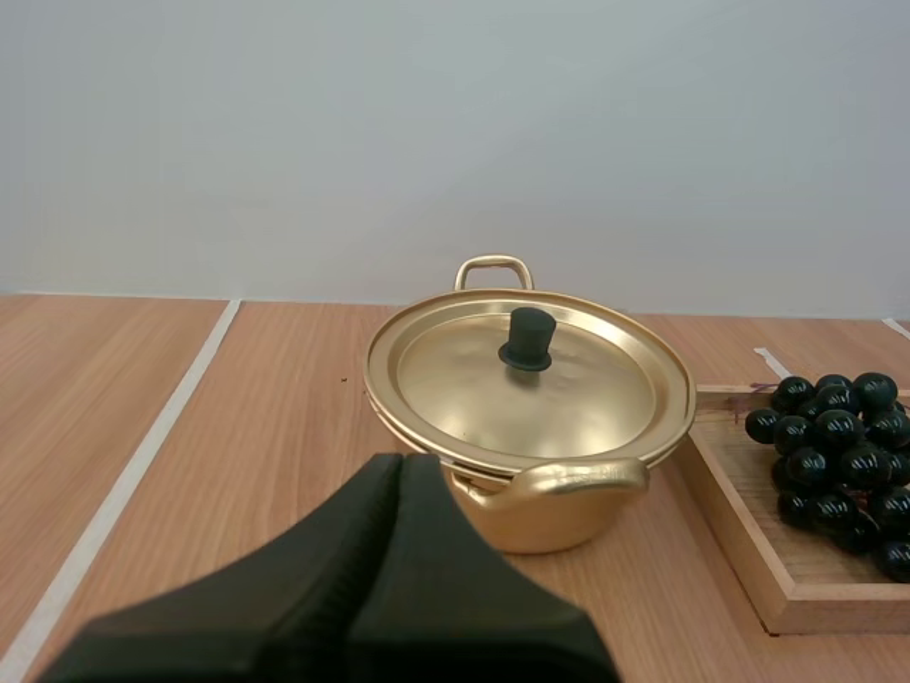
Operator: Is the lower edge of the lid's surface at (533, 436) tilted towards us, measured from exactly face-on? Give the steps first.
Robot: Normal (right, down, forward): x=0.05, y=-0.86, z=-0.50
Result: yes
